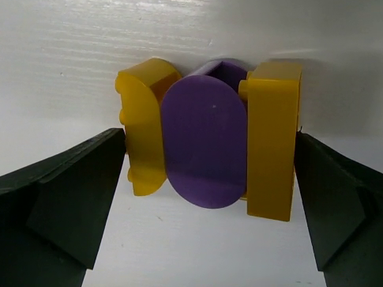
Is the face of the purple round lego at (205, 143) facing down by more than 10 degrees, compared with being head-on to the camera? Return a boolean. true
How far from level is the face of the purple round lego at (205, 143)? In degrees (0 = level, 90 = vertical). 9 degrees
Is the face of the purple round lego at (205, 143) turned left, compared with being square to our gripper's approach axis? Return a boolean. true
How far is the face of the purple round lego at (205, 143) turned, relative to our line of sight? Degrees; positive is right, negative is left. -15
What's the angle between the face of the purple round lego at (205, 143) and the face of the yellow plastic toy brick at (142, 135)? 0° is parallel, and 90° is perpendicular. 4 degrees
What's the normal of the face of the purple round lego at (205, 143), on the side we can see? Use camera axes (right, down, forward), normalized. (-0.28, 0.41, -0.87)
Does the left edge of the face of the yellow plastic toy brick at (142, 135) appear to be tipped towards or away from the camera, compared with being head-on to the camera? away
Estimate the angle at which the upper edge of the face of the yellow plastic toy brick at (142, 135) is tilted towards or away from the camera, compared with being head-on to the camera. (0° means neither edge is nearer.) towards by 26 degrees
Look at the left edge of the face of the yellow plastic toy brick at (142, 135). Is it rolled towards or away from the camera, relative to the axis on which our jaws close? away
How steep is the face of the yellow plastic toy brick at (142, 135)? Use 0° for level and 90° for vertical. 13 degrees
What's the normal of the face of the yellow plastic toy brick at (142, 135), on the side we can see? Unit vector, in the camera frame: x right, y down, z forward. (-0.34, 0.41, -0.85)
